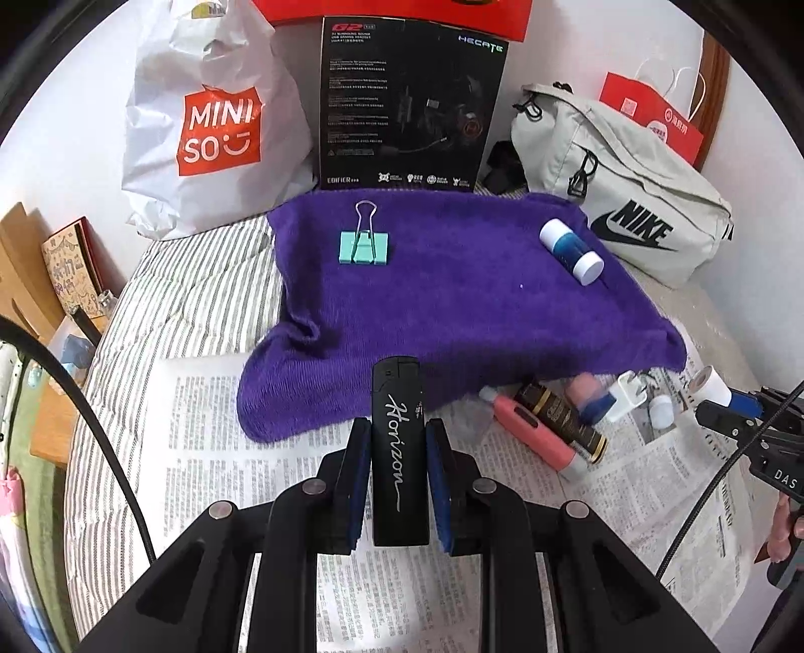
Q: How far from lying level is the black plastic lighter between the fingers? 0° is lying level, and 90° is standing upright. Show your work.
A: Ends: upper (396, 356); lower (399, 546)
Axis, lower to upper (right, down, forward): (-0.02, -0.81, 0.58)
Up: (0.10, -0.65, -0.75)
Result: 5°
